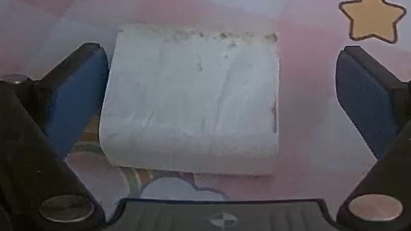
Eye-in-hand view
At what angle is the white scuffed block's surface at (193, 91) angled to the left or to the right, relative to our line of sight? 8° to the left
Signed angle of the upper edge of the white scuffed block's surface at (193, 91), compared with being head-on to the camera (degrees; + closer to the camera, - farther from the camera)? -28
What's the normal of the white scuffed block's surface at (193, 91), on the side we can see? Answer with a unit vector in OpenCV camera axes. x=-0.11, y=-0.43, z=-0.90
